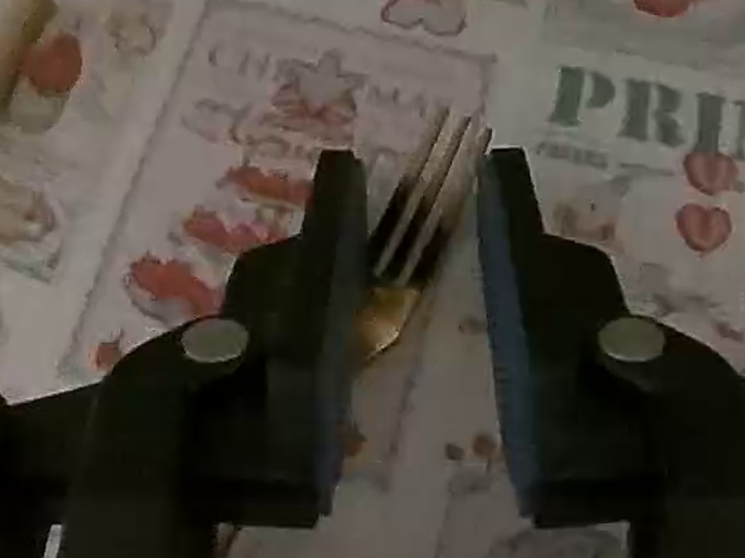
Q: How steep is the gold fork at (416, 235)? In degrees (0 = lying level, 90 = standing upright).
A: 2 degrees
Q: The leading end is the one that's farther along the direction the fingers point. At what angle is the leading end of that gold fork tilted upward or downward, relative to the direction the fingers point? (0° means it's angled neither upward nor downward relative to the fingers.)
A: Upward by 39 degrees
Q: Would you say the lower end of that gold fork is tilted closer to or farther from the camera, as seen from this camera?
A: Closer to the camera
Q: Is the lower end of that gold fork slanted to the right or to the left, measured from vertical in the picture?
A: To the left
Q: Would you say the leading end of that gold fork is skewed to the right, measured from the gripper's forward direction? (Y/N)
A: Y
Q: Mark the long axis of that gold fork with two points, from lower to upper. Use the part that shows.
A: (363, 359) and (467, 110)
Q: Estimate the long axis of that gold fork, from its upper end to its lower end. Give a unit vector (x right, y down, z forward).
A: x=-0.38, y=0.90, z=-0.22
